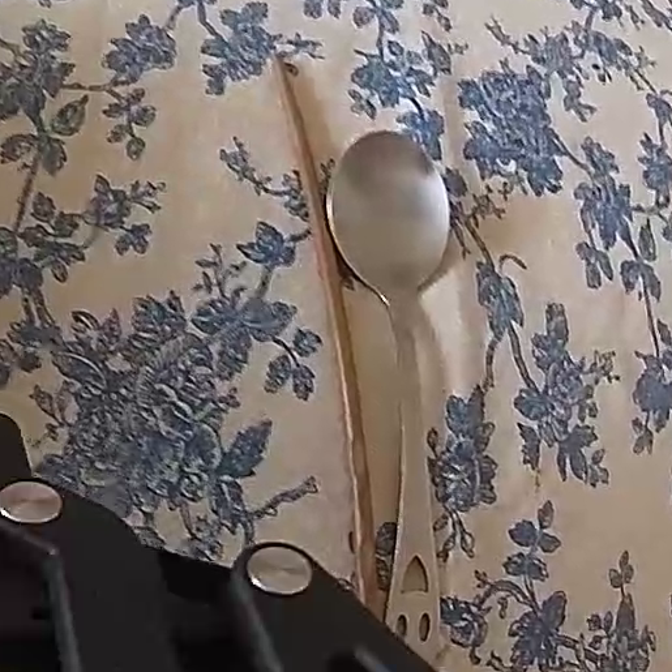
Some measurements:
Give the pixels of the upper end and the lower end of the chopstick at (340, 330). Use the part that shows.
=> (277, 56) and (366, 608)
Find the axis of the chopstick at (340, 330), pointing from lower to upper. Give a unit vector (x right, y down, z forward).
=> x=-0.18, y=-0.90, z=0.41
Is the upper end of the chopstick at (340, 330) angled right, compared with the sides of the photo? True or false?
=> False
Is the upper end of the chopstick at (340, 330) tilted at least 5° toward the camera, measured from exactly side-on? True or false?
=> False
